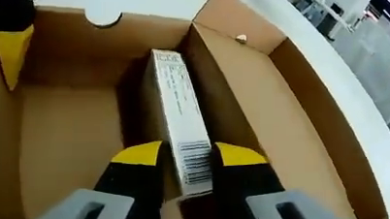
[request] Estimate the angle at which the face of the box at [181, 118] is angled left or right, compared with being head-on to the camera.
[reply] right by 20°
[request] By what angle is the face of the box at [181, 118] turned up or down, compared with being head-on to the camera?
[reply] up by 29°
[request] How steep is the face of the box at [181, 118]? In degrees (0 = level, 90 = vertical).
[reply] 5°
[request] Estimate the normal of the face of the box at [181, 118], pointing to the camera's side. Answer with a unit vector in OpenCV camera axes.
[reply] [0.35, -0.51, -0.79]
